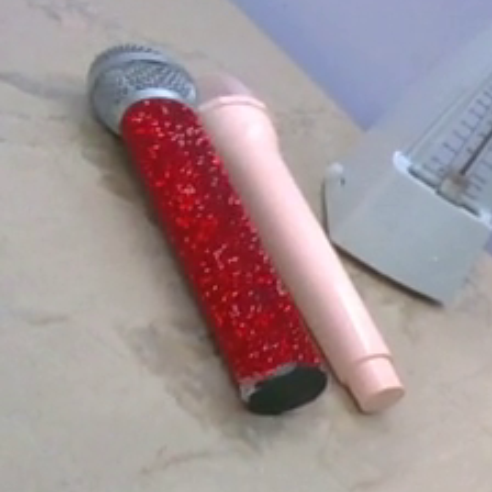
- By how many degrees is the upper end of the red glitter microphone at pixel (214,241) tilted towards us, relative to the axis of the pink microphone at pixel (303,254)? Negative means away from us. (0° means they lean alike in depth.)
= -6
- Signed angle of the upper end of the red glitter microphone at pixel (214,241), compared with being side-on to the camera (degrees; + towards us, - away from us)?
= -43
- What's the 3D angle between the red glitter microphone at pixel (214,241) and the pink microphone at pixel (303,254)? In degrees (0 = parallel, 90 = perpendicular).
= 6°
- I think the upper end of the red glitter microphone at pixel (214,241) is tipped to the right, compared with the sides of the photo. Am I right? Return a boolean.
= false
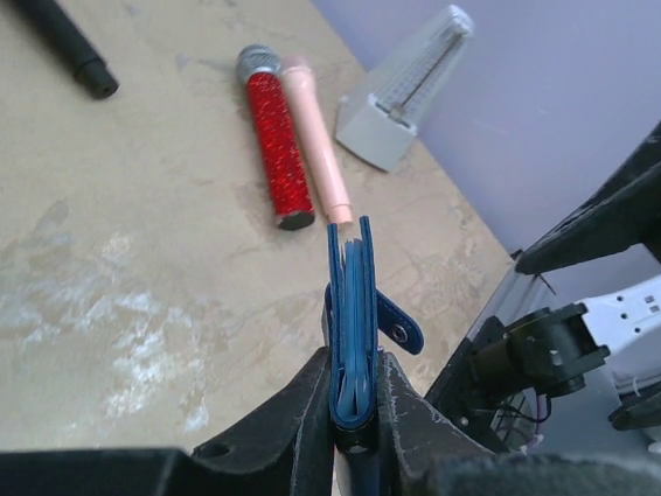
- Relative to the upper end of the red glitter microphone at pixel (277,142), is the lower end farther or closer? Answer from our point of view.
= closer
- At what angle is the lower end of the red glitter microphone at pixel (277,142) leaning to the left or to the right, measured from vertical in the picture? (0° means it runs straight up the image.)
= right by 14°
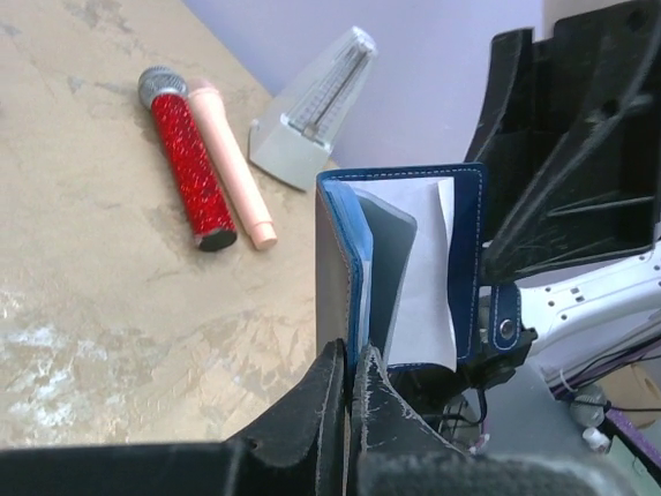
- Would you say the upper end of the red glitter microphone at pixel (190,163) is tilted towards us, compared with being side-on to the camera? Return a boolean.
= false
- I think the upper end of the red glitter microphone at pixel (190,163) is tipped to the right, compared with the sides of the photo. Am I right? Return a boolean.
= false
